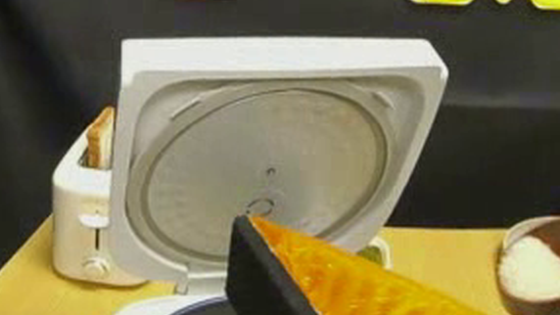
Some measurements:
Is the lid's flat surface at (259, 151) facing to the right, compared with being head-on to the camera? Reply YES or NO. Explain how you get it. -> Normal (right, down, forward): x=0.25, y=0.65, z=-0.72
Result: YES
